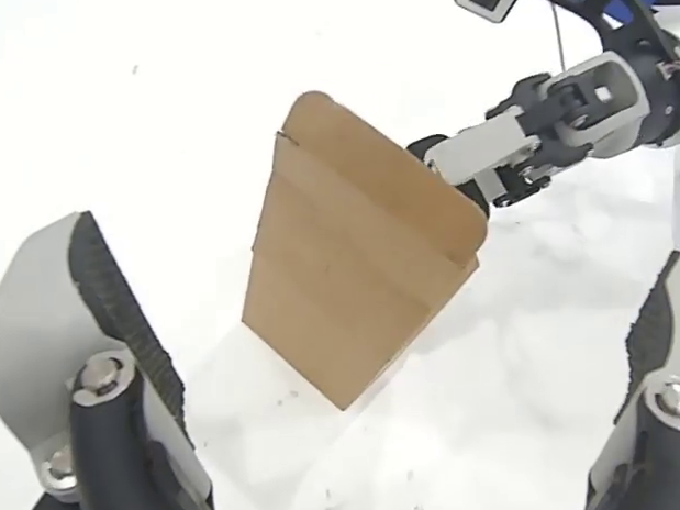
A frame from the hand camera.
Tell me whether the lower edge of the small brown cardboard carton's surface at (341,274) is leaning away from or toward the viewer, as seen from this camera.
away
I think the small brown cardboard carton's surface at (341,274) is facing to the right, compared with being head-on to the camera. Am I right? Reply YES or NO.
NO
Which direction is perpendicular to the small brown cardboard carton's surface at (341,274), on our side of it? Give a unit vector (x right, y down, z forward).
[-0.59, 0.59, -0.55]
